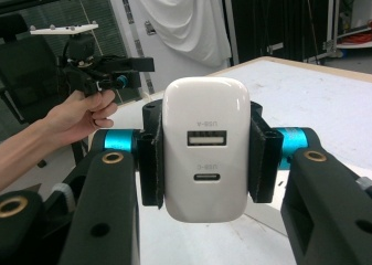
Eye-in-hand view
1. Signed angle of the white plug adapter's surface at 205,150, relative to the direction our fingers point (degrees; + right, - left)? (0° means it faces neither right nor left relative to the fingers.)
-3
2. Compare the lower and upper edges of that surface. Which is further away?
the lower edge
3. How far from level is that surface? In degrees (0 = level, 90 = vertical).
69 degrees
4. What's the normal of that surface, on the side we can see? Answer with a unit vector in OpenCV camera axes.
x=-0.02, y=0.12, z=-0.99
